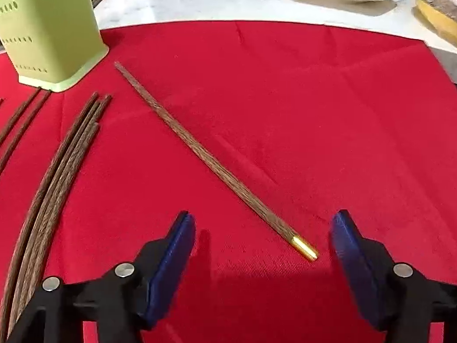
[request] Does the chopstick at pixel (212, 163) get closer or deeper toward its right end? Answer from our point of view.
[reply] Closer
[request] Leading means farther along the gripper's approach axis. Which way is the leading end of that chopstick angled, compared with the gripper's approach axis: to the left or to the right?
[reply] Left
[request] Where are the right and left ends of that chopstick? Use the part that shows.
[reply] (316, 258) and (115, 62)
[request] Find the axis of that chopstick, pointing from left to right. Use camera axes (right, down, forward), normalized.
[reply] x=0.65, y=0.61, z=-0.45
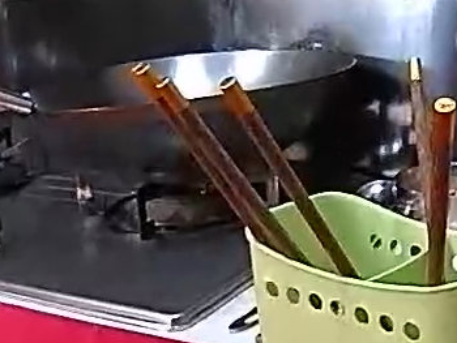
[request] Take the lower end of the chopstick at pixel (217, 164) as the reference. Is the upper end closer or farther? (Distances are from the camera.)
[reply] Closer
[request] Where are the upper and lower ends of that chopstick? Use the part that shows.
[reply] (140, 58) and (296, 269)
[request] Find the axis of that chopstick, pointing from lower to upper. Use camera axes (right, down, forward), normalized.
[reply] x=-0.53, y=-0.69, z=-0.49
